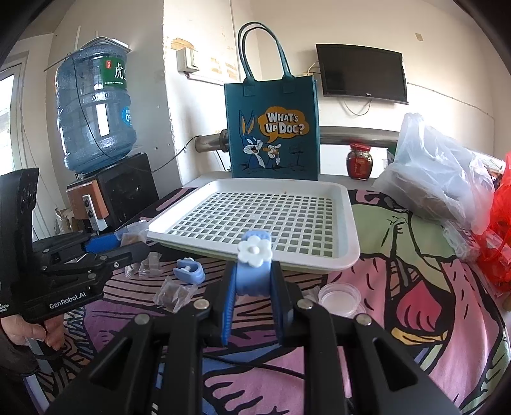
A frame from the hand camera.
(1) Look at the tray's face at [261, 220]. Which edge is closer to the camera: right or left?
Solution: right
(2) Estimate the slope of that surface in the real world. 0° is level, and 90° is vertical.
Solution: 0 deg
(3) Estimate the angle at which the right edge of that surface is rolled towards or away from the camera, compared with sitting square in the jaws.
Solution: 6 deg towards
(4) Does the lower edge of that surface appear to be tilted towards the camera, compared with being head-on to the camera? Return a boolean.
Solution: true
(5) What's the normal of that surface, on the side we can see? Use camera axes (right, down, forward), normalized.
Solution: (-0.09, -0.90, -0.43)
